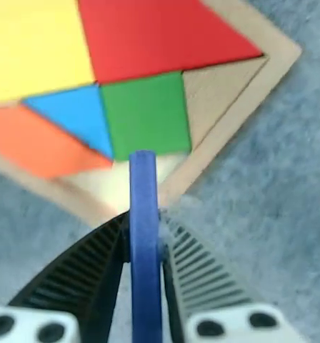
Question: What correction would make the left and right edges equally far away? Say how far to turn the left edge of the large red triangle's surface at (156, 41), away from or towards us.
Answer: Turn it towards us by 1 degree

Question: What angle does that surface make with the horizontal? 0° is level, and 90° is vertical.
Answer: 2 degrees

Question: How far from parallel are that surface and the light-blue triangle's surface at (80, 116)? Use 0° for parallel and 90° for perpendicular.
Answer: 1 degree

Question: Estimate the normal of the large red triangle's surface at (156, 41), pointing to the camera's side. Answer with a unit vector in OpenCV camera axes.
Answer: x=-0.01, y=0.40, z=-0.91

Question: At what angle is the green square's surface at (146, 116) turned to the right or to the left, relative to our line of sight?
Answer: Left by 2 degrees

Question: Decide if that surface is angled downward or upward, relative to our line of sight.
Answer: Down

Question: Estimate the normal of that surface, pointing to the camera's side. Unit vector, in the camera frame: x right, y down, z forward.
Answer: x=0.01, y=0.41, z=-0.91

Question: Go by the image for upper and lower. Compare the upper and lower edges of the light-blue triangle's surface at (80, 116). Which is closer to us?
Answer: Upper

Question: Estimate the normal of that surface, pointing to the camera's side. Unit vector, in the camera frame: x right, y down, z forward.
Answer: x=-0.02, y=0.42, z=-0.91

